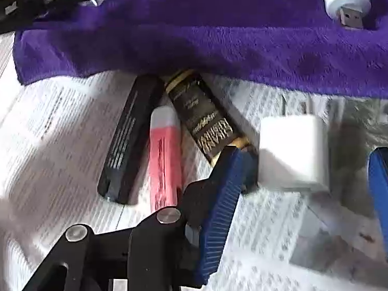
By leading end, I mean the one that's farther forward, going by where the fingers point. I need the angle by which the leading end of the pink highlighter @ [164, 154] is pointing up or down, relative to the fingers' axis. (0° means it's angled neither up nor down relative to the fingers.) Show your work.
Ends: upper [165, 96]; lower [165, 211]
Axis, lower to upper (right, down, forward): x=-0.02, y=-0.94, z=0.35
Fingers: x=0.32, y=-0.46, z=0.83
Result: up by 43 degrees
